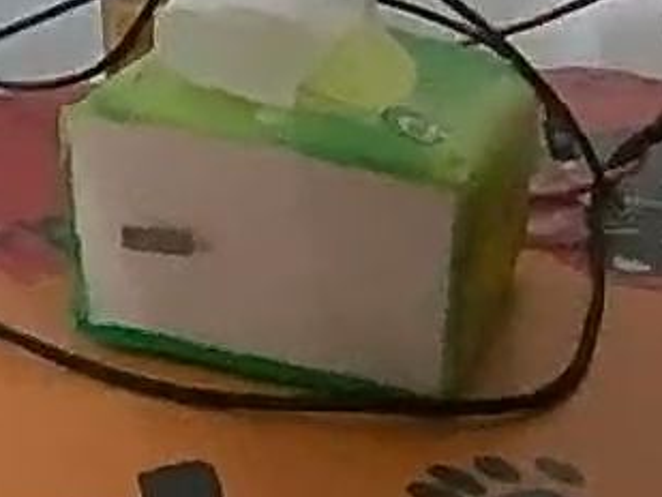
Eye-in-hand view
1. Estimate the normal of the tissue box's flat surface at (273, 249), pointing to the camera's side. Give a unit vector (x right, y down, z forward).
x=-0.24, y=0.29, z=-0.93
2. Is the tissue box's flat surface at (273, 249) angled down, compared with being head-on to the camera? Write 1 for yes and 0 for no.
1
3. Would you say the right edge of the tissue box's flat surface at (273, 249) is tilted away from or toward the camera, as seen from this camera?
toward
